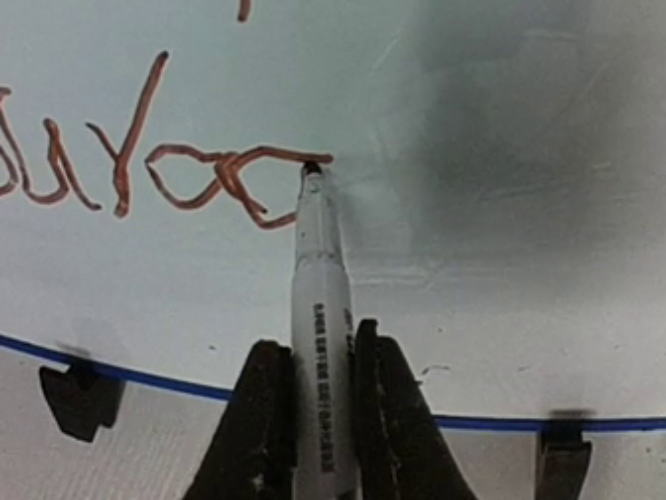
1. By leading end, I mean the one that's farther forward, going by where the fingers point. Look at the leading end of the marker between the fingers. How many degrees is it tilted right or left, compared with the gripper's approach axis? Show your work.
Ends: upper (314, 163); lower (328, 499)
Axis, lower to upper (right, down, forward): [-0.04, -0.65, 0.76]
Fingers: [-0.02, -0.71, 0.70]
Result: Left by 1°
